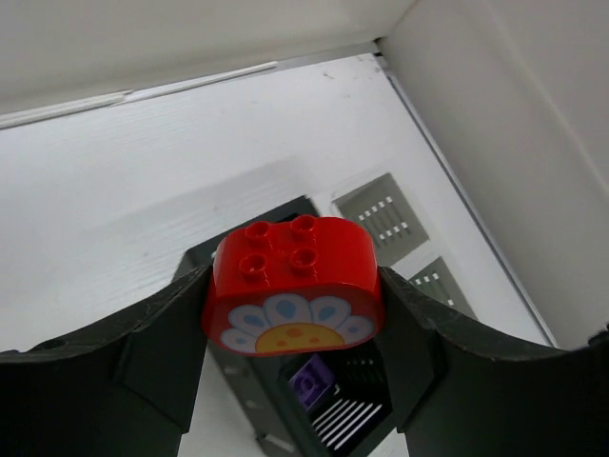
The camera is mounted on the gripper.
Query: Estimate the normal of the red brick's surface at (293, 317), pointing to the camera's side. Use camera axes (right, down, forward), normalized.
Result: (0.01, 0.69, -0.72)
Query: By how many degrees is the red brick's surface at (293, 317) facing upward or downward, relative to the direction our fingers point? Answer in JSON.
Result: {"direction": "up", "degrees": 6}
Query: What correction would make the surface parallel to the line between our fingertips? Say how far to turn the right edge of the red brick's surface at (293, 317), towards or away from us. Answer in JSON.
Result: {"turn": "towards", "degrees": 1}
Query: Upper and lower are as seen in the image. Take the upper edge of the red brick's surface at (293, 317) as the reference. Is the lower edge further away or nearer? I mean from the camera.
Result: further away
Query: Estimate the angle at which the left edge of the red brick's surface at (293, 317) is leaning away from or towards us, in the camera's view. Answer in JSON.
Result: {"direction": "none", "degrees": 0}
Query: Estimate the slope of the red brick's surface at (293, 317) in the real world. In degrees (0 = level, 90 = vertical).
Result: 66 degrees
